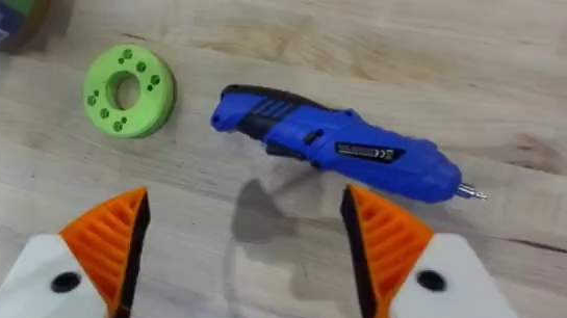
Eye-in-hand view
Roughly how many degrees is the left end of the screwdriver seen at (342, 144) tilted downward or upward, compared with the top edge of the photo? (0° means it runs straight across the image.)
upward by 21°
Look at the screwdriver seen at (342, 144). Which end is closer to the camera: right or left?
the right end
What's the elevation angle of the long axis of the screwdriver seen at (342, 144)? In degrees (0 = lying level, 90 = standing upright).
10°
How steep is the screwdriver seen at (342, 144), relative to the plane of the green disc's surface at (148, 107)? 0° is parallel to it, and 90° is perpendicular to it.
10°
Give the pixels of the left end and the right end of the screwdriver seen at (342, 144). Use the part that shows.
(219, 96) and (485, 200)
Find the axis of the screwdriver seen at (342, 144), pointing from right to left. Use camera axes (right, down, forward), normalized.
x=-0.88, y=-0.38, z=0.28
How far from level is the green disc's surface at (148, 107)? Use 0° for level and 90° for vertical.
0°
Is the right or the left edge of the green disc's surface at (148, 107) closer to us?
the right edge
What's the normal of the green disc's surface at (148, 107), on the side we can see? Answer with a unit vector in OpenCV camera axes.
x=-0.10, y=-0.05, z=-0.99
